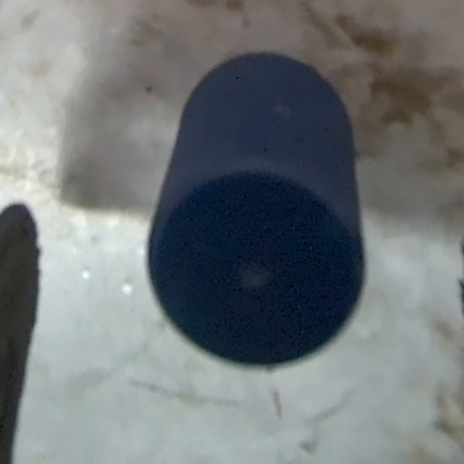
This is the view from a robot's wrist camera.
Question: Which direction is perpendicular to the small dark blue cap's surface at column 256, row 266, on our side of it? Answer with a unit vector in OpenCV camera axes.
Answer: (-0.11, 0.60, -0.80)

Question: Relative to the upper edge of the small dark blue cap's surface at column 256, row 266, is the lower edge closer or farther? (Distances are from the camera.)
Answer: Farther.

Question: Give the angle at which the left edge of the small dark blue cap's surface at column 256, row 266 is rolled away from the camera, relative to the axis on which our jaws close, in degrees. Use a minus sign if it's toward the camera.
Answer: 5

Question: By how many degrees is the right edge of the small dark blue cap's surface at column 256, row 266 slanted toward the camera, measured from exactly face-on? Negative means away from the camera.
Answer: 6

